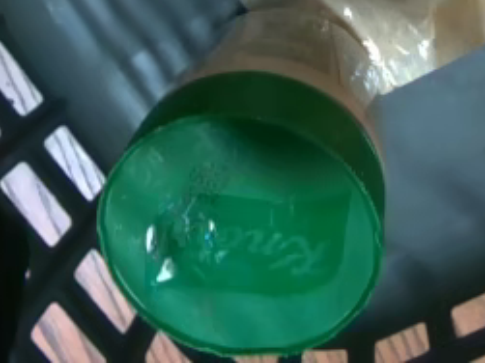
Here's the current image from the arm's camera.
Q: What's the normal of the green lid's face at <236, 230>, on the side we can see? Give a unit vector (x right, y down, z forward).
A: [-0.18, 0.46, -0.87]
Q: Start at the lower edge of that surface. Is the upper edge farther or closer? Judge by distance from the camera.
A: Closer
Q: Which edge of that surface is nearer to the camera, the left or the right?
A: Right
